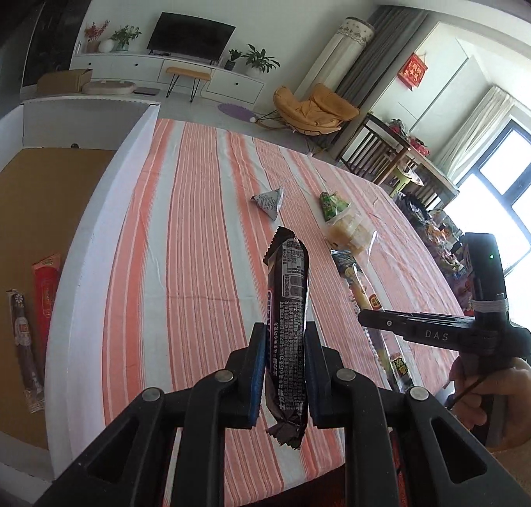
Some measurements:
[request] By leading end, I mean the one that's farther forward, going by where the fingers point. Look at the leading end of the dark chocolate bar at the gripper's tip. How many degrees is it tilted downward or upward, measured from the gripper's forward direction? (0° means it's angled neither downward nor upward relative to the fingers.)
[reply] 47° upward
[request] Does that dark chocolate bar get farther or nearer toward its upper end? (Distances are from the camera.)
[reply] farther
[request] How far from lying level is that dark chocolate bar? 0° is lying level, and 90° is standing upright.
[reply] 12°
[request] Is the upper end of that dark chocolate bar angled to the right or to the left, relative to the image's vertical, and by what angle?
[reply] 2° to the right
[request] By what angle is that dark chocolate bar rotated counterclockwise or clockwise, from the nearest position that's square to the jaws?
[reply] 3° clockwise
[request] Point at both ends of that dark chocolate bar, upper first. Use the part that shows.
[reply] [290, 227] and [283, 448]
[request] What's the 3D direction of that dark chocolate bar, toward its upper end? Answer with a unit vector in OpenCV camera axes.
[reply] [0.07, -0.85, 0.51]
